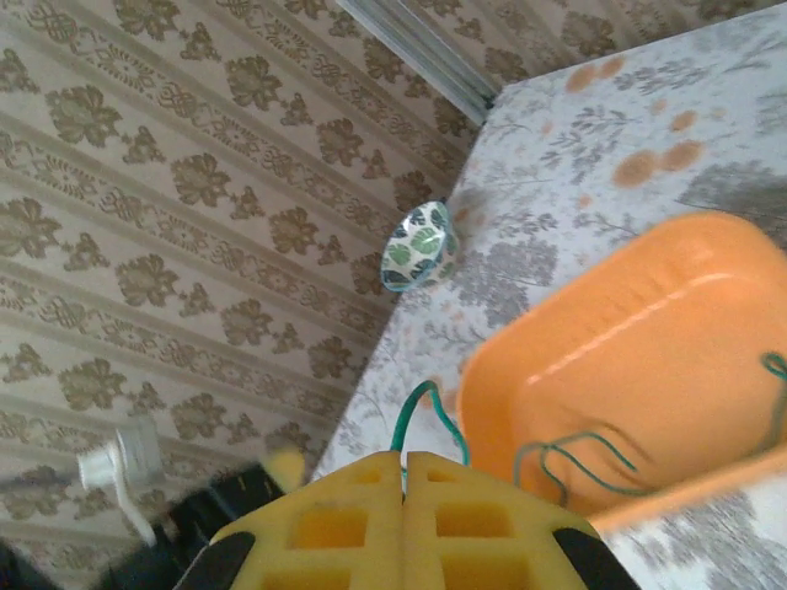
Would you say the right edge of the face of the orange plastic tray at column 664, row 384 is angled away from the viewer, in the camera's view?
Nope
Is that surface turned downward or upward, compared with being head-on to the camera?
Upward
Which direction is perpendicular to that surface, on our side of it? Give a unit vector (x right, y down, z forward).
x=-0.77, y=-0.39, z=-0.51
